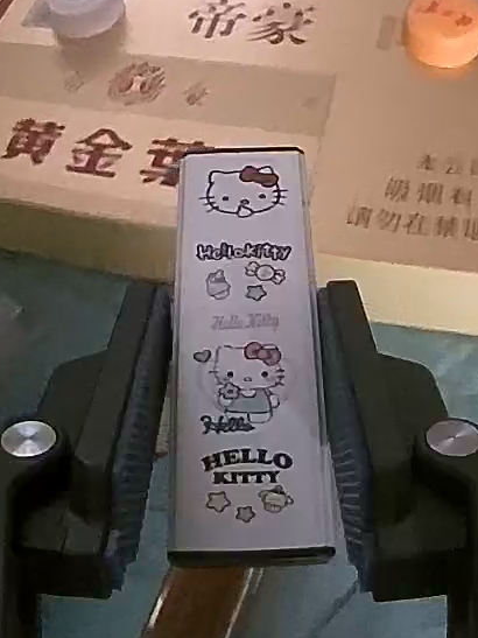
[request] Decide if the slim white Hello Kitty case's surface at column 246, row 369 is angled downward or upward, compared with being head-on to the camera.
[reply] Up.
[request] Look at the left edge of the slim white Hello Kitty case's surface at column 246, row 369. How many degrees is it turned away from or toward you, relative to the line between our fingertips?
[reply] Away by 2°.
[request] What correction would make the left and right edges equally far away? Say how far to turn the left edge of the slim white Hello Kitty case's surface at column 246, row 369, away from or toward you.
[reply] Turn it toward me by 2°.
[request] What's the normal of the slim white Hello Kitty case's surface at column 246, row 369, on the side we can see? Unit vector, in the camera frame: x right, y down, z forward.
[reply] [-0.04, -0.49, -0.87]
